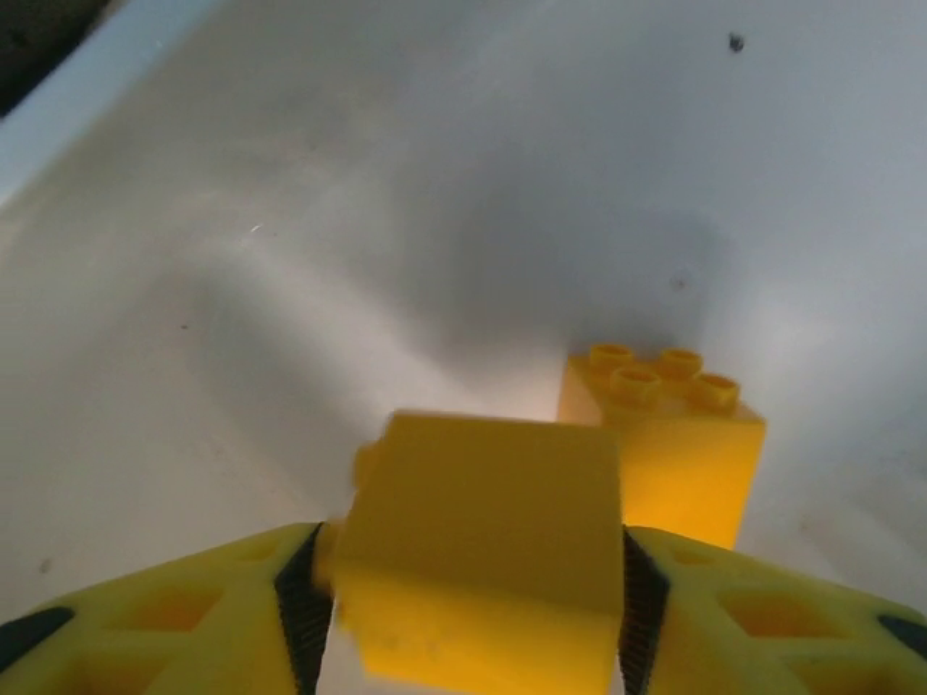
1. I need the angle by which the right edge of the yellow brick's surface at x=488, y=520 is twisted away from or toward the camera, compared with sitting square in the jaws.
0 degrees
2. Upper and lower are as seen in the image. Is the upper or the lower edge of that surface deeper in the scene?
The upper edge
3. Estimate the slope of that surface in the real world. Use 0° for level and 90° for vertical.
71 degrees
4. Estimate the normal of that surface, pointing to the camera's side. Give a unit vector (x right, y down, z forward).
(-0.01, -0.80, -0.60)
